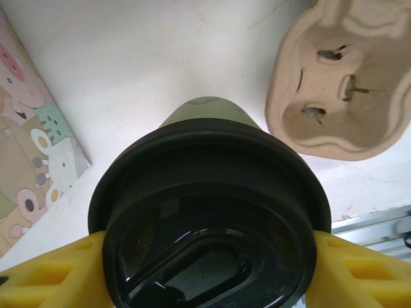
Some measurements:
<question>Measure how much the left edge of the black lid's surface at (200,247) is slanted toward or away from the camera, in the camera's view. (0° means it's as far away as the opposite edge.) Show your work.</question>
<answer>Normal (right, down, forward): x=0.00, y=0.35, z=-0.94
Result: away by 1°</answer>
